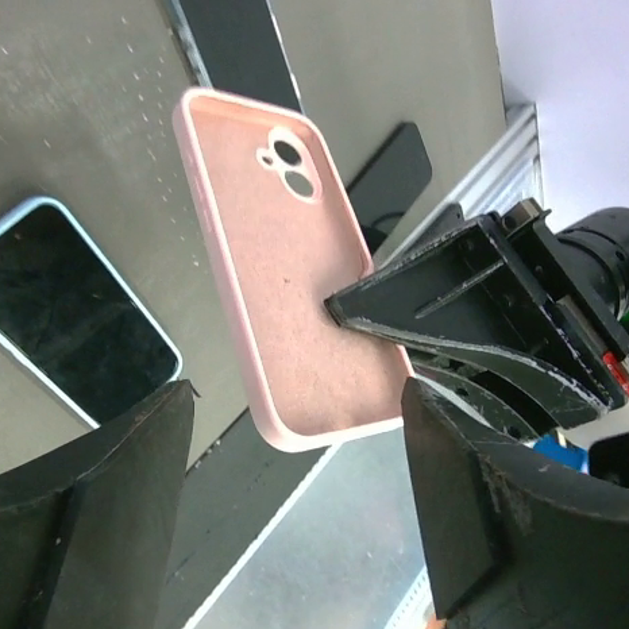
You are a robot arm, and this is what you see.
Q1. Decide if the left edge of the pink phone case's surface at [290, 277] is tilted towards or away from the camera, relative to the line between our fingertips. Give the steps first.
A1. Normal (right, down, forward): [0.56, -0.39, -0.73]
Line between the fingertips: [1.00, 0.00, 0.02]
Result: Towards

